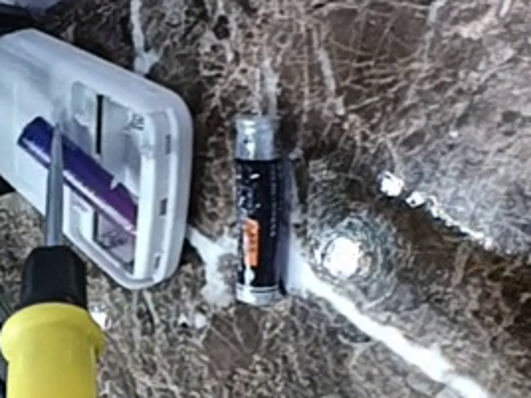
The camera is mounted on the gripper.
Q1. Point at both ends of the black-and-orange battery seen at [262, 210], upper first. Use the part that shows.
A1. [260, 115] and [262, 305]

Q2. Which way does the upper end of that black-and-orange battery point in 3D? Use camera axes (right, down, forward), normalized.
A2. x=-0.01, y=-0.98, z=-0.19

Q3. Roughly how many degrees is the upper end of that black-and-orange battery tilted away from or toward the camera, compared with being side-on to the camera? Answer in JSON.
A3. {"direction": "toward", "degrees": 12}

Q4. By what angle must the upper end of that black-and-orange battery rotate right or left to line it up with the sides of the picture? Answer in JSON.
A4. {"turn": "right", "degrees": 1}

